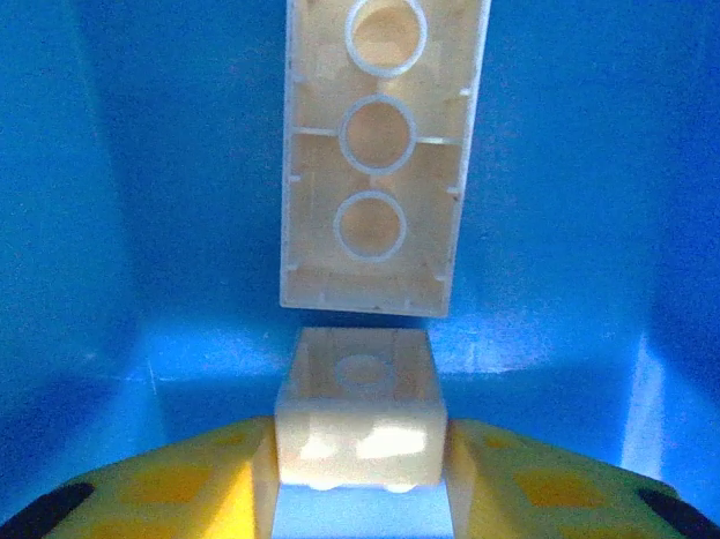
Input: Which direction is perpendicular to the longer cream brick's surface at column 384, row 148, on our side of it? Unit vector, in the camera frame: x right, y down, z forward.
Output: x=-0.02, y=0.27, z=-0.96
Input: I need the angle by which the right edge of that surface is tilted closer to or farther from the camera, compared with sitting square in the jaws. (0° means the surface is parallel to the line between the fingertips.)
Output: 0 degrees
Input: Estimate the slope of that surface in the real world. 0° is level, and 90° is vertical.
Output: 2 degrees
